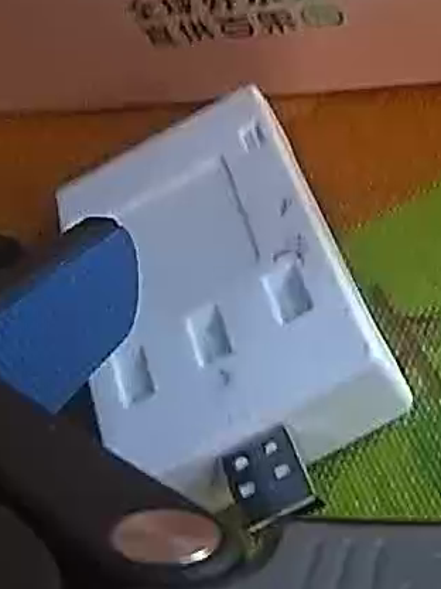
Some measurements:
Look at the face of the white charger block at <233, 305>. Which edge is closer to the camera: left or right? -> Right
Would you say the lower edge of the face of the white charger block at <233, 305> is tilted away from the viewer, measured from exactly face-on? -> Nope
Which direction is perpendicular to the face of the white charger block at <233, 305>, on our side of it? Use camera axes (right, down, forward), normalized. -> x=-0.47, y=-0.55, z=-0.70
